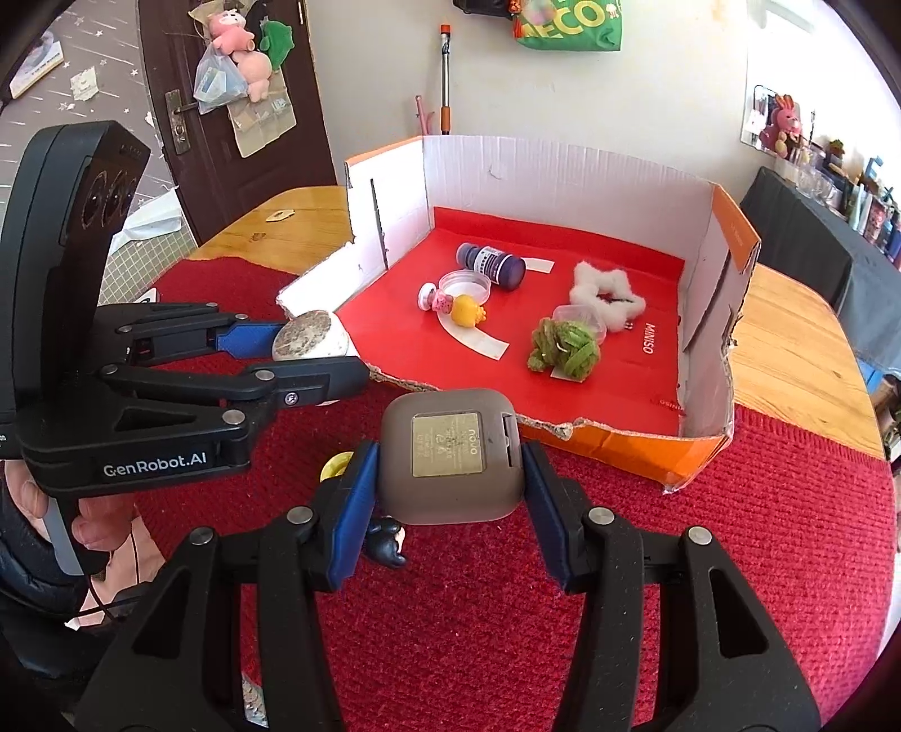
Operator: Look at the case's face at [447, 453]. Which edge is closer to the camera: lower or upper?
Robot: lower
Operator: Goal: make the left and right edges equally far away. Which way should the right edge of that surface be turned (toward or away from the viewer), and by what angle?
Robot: turn it away from the viewer by 6°
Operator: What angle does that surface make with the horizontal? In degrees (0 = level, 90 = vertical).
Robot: 4°
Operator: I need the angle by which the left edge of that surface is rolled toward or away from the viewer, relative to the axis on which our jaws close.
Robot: away by 6°
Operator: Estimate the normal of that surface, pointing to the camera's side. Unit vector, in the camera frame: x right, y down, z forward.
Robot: (-0.09, -0.61, -0.79)
